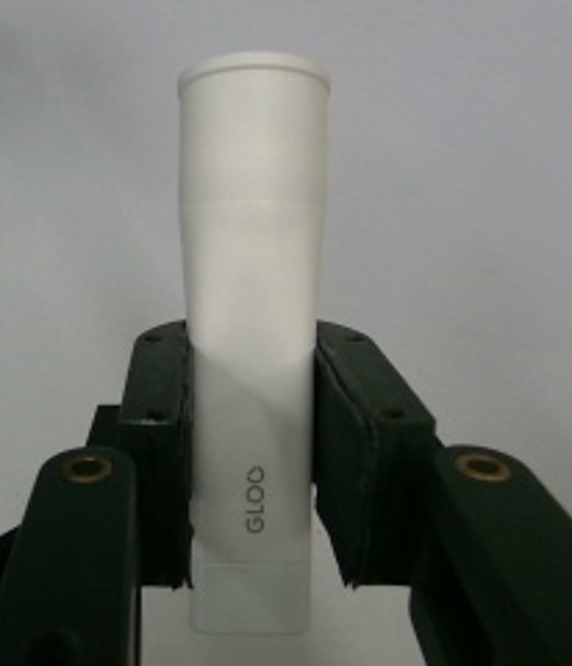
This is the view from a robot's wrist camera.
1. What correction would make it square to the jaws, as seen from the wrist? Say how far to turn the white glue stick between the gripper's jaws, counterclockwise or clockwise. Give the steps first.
Ends: upper <252, 53>; lower <251, 633>
Axis, lower to upper (right, down, forward): (0.00, -1.00, 0.00)
Fingers: (-0.14, -0.31, 0.94)
Result: 0°.
